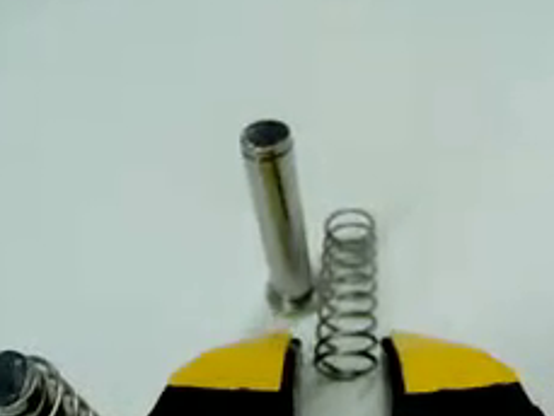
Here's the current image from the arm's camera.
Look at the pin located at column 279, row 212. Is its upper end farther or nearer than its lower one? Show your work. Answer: Ends: upper column 261, row 119; lower column 297, row 305
Axis, lower to upper (right, down, forward): (-0.13, -0.70, -0.70)
Result: Nearer.
